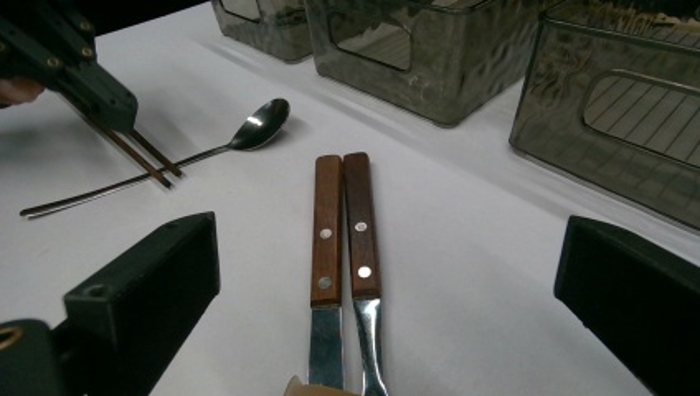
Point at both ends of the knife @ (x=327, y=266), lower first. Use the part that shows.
(x=326, y=388) and (x=328, y=155)
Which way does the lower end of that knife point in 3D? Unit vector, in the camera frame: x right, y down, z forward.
(0.03, 0.76, -0.65)
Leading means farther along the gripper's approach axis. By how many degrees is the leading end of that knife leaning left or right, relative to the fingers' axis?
2 deg left.
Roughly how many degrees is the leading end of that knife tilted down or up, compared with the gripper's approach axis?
31 deg up.
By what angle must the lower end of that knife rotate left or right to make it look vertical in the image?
Turn it 1 deg right.
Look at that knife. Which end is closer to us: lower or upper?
Lower.
